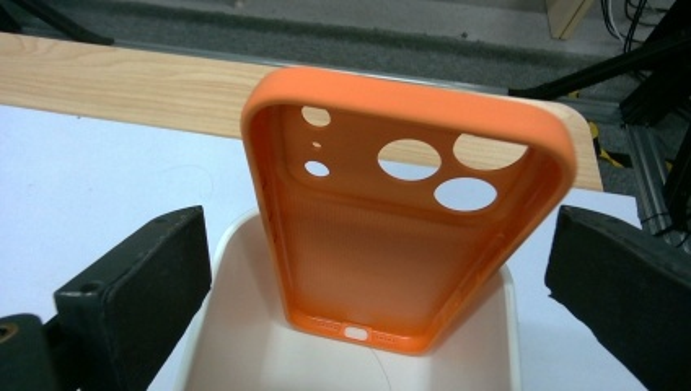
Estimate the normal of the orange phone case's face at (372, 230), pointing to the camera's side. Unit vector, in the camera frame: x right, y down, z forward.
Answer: x=-0.20, y=0.74, z=-0.64
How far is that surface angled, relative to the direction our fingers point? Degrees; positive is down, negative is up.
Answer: 32
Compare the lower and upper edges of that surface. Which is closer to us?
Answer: upper
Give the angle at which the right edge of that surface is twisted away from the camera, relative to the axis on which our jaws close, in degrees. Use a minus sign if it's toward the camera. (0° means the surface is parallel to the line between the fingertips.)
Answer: -12
